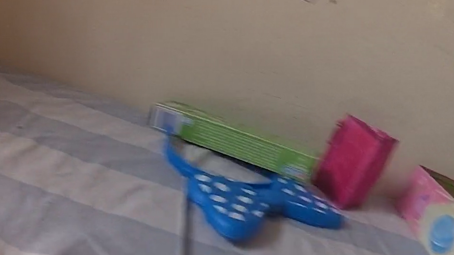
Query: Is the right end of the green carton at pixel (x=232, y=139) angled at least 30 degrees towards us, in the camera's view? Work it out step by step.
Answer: Ends: right (x=313, y=171); left (x=150, y=110)
Axis, left to right (right, down, forward): [0.89, 0.33, -0.31]
Result: No.
